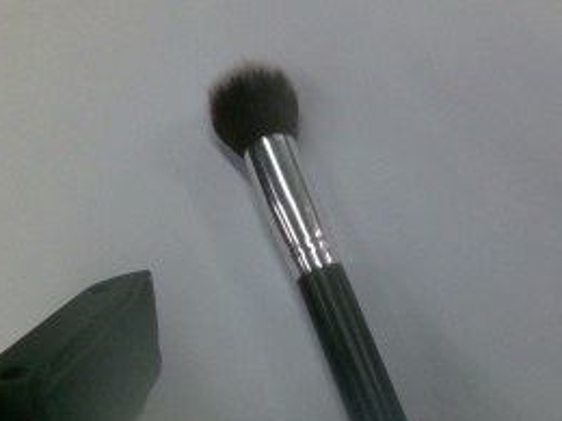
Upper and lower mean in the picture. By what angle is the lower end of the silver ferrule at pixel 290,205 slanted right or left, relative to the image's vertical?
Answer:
Right by 23 degrees
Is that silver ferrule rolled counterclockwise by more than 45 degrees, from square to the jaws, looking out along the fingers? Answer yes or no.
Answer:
No
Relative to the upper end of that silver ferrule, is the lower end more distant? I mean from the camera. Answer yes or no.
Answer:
No
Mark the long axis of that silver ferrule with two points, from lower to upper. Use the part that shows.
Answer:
316,269 and 262,138
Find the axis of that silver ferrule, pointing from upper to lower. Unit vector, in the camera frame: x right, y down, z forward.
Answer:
x=0.35, y=0.86, z=-0.36
